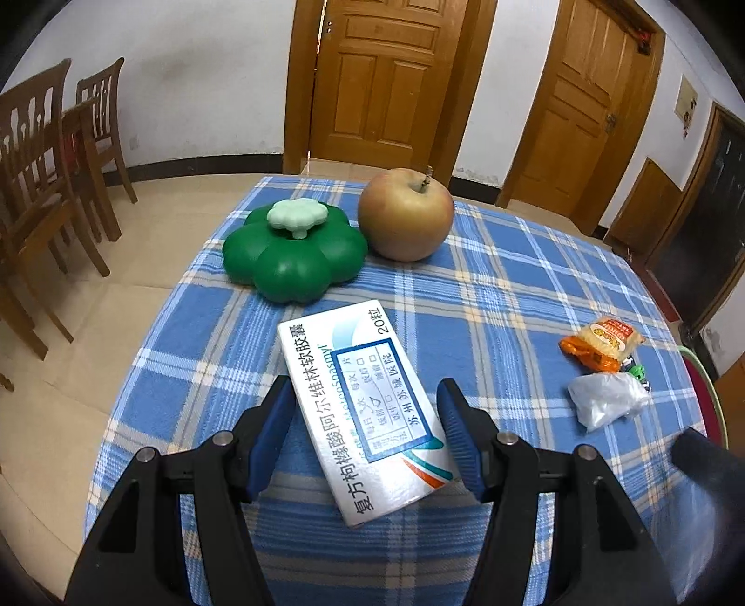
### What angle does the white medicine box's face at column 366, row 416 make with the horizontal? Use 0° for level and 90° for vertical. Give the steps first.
Normal (right, down, forward): (0.15, -0.58, -0.80)
Up: (0.15, -0.67, -0.72)
Result: 7°

